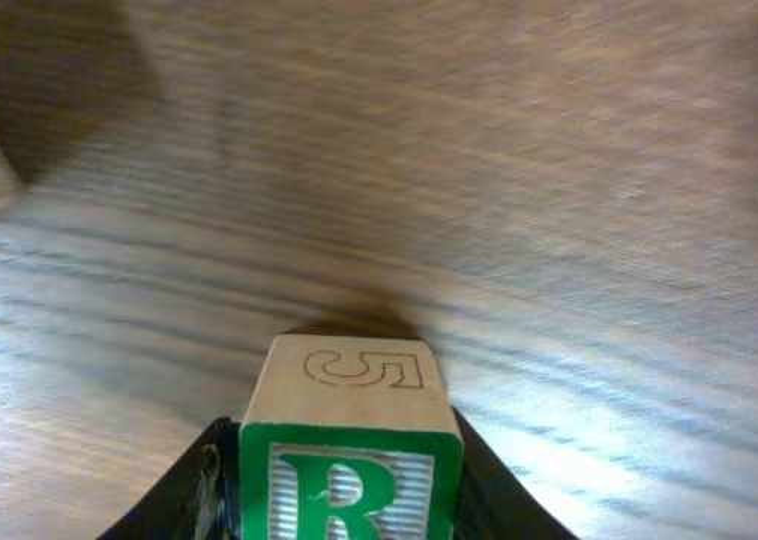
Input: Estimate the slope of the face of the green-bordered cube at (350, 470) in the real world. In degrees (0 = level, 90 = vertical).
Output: 3°.
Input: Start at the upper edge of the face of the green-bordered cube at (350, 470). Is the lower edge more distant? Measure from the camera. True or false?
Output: True.
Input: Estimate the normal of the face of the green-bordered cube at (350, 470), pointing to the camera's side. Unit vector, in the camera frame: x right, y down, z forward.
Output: (0.02, 0.21, -0.98)
